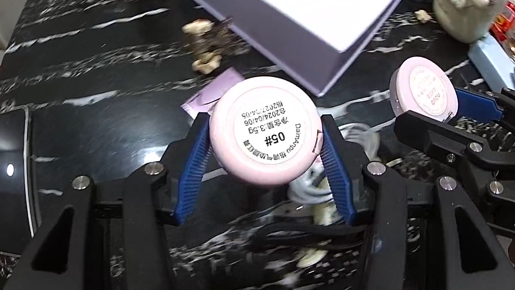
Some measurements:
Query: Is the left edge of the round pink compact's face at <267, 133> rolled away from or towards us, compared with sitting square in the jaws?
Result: Towards us
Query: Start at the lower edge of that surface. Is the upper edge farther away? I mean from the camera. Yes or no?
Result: Yes
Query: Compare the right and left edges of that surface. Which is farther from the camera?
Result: The right edge
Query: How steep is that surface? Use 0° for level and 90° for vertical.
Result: 9 degrees
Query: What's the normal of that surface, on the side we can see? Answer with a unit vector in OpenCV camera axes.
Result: x=0.14, y=-0.17, z=-0.98
